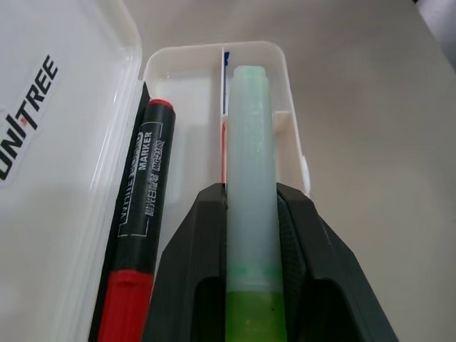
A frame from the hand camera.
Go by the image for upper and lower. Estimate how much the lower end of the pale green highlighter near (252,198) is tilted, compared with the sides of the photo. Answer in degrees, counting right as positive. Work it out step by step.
Ends: lower (259,341); upper (245,65)
Result: 3
